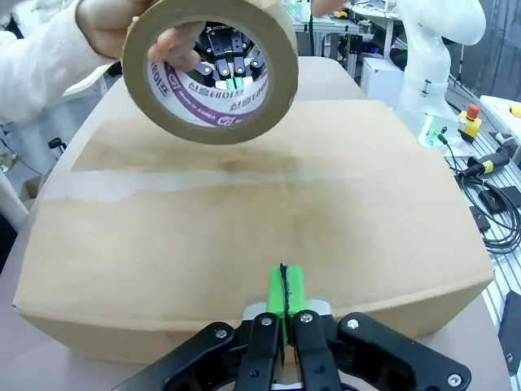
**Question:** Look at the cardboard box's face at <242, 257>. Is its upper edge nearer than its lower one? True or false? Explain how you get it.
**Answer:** Normal (right, down, forward): (0.03, -0.71, -0.71)
Result: False

